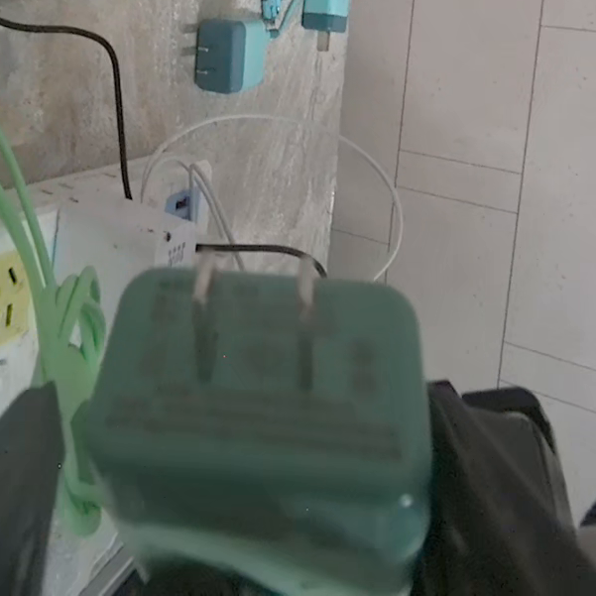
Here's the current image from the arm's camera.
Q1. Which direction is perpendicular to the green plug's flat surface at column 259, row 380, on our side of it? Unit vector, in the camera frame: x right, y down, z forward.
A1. (0.03, -0.48, -0.88)

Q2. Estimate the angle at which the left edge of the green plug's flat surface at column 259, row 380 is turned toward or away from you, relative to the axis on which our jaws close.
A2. 3° away

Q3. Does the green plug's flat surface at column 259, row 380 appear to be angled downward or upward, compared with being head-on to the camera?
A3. up

